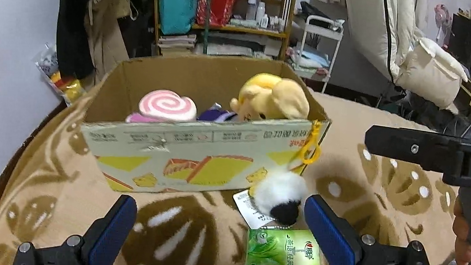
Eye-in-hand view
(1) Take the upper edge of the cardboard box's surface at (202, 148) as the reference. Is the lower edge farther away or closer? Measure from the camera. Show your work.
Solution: Normal (right, down, forward): (0.18, 0.69, -0.70)
Result: Farther away
